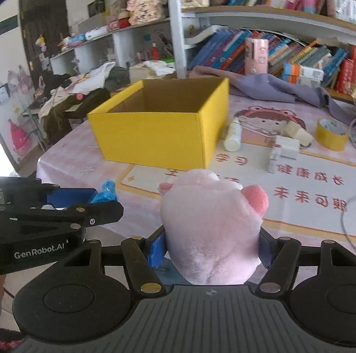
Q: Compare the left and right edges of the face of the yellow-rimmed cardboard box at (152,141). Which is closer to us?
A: right
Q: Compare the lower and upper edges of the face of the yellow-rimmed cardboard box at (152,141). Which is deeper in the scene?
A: lower
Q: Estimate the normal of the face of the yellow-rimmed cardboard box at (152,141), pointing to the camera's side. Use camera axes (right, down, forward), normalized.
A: [-0.36, 0.67, -0.65]
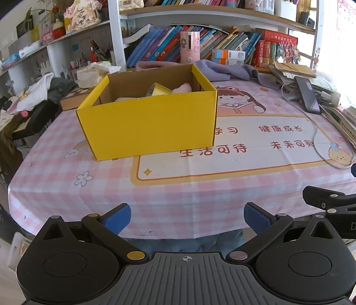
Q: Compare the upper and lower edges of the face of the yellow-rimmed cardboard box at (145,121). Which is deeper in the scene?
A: lower
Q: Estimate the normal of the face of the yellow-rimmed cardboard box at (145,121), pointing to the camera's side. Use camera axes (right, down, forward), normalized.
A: [0.11, 0.66, -0.74]
